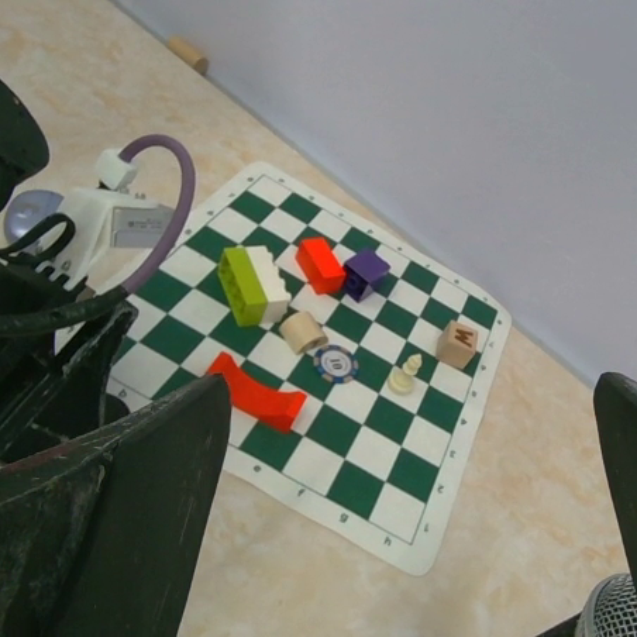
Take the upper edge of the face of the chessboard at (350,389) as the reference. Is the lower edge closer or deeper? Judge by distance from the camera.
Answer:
closer
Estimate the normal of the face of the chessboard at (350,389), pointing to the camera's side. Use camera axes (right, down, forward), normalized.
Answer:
x=0.28, y=-0.61, z=-0.74
